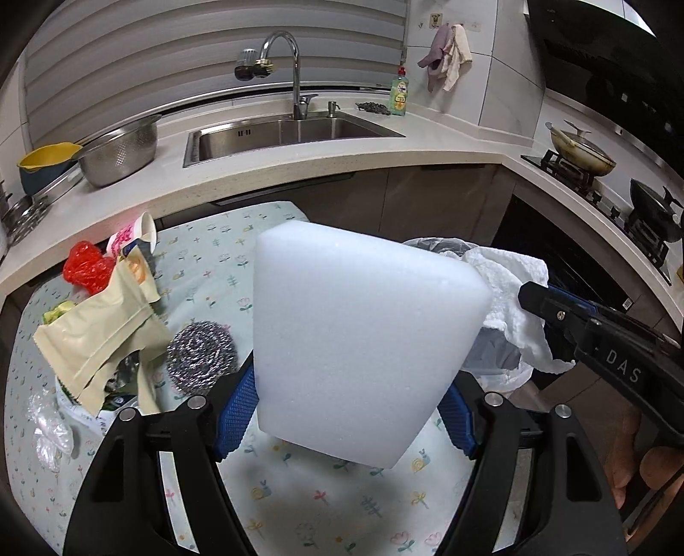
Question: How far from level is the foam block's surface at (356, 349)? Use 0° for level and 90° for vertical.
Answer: 69°

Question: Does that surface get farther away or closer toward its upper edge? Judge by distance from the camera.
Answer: Closer

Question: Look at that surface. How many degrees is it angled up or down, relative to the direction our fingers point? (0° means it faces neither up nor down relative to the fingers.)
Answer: Down by 7°

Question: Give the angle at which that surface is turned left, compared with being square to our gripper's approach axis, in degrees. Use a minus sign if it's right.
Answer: 13

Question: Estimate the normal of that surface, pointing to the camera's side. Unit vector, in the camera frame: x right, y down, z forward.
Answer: x=-0.21, y=0.37, z=-0.90

